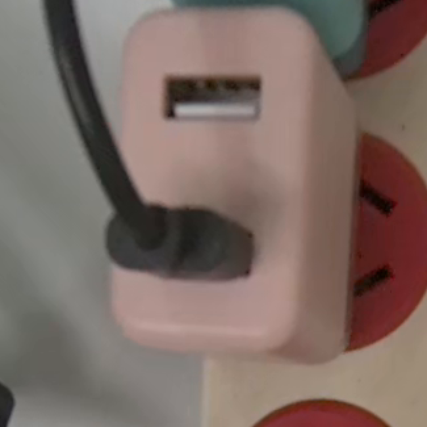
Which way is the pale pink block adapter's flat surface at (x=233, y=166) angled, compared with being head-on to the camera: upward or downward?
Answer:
Upward
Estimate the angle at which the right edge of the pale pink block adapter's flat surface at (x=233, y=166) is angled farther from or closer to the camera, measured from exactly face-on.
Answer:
12 degrees closer to the camera
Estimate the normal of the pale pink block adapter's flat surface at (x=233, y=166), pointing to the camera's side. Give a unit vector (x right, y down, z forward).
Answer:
(-0.23, -0.19, -0.95)
